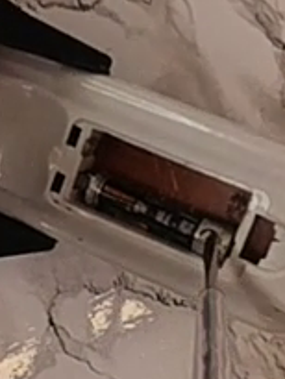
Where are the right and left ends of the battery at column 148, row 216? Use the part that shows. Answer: column 218, row 244 and column 78, row 187
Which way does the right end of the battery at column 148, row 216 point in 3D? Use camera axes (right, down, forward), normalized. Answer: (0.90, 0.36, -0.25)
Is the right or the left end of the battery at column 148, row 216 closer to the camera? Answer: The right end.
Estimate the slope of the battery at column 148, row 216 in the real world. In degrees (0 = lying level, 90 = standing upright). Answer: 17°.
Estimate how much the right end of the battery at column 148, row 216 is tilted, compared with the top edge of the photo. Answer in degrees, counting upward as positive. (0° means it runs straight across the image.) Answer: -22
